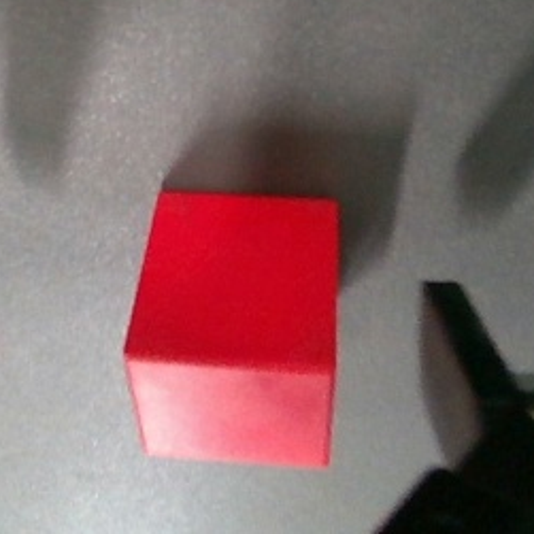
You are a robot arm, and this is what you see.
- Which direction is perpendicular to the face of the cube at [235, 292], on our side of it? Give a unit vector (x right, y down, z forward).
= (0.02, -0.61, -0.79)
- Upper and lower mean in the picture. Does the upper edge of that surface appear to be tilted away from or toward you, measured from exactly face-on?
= away
